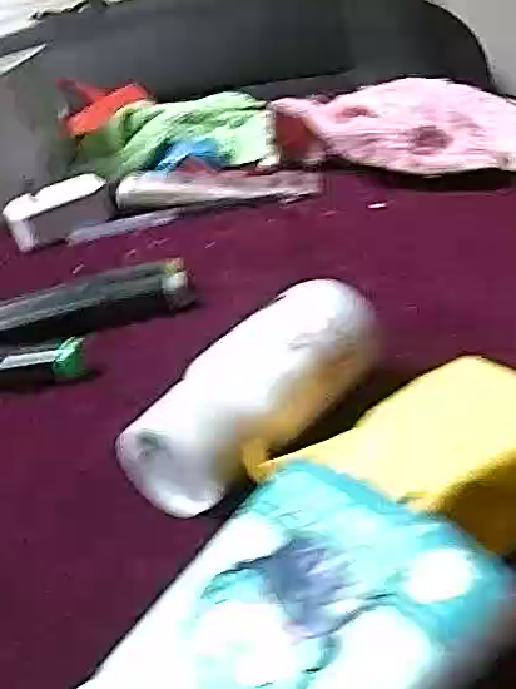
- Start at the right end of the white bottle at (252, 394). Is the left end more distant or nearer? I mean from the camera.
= Nearer
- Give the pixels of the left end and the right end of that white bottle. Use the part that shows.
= (140, 494) and (367, 300)
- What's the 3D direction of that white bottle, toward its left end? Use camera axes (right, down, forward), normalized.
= (-0.69, 0.59, -0.42)
